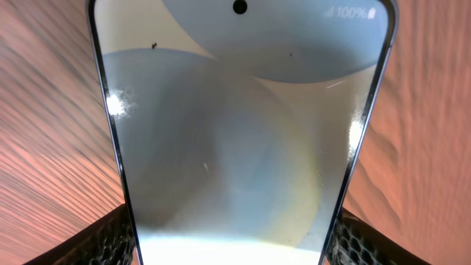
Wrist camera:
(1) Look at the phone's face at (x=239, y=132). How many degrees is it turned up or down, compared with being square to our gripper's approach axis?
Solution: up by 4°
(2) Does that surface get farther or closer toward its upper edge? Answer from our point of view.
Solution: closer
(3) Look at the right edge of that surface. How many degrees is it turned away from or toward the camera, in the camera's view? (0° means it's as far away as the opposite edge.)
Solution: toward by 1°
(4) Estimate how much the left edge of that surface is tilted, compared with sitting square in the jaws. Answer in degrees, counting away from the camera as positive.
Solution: 1
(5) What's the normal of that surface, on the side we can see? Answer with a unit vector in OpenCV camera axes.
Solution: [-0.03, 0.38, -0.92]
